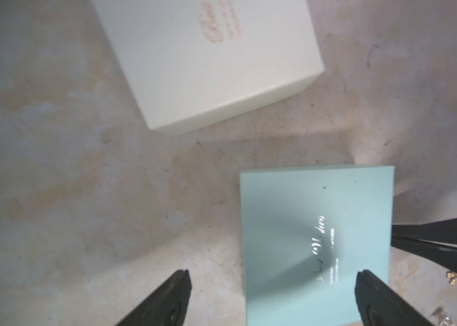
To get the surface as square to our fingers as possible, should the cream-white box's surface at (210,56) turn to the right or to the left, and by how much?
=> Turn it 12° left
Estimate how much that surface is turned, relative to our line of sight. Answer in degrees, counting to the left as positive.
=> 5
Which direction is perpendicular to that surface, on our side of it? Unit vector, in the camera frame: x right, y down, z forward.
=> [-0.01, 0.07, -1.00]
